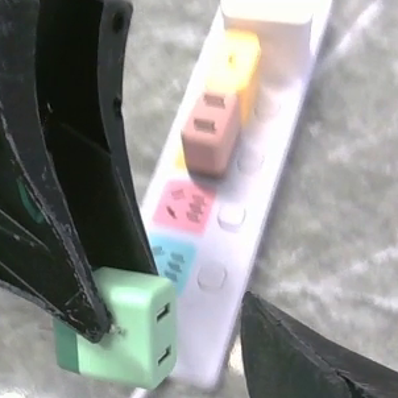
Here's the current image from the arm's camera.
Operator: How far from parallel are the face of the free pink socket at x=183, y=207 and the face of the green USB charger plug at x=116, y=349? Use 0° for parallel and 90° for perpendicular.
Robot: 39 degrees
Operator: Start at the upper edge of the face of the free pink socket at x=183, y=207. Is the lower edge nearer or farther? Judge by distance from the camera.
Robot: Nearer
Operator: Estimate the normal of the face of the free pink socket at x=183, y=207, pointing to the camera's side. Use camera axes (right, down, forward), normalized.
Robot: [-0.09, -0.47, -0.88]
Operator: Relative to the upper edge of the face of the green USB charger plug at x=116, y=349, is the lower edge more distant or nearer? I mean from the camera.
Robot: More distant
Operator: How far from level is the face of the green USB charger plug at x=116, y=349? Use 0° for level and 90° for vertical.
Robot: 39 degrees
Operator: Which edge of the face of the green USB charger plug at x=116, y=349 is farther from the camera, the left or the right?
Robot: Left
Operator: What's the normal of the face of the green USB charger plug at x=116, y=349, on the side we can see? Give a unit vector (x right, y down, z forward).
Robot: [-0.28, 0.16, -0.95]
